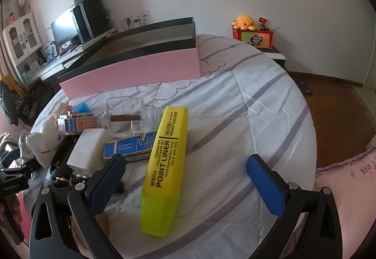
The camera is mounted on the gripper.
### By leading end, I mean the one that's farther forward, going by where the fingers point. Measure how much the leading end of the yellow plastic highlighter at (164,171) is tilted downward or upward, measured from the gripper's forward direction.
41° up.

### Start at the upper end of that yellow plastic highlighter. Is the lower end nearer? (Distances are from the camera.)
Yes.

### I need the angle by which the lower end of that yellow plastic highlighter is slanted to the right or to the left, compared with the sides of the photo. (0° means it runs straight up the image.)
11° left.

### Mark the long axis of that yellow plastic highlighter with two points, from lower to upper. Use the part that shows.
(153,235) and (178,105)

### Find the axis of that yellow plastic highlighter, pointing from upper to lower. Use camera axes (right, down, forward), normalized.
x=-0.13, y=0.87, z=-0.48

